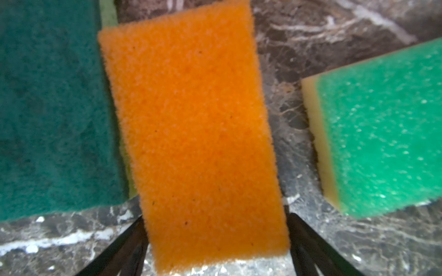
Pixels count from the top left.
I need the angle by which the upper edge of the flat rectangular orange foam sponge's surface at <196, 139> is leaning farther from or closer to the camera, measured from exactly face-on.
7° closer
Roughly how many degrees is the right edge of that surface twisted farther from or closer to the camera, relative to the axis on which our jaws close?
2° closer
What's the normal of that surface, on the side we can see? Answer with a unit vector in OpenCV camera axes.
(0.01, 0.12, -0.99)
